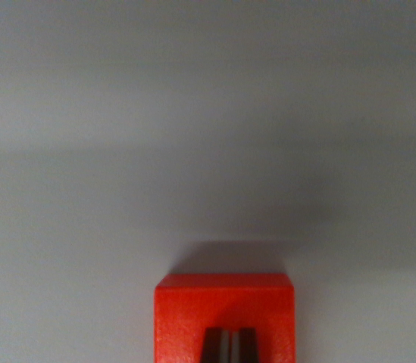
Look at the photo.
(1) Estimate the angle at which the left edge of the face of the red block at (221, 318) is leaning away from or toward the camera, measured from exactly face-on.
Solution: Away by 2°
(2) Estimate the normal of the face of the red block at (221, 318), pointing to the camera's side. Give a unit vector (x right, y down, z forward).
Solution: (-0.07, -0.01, -1.00)
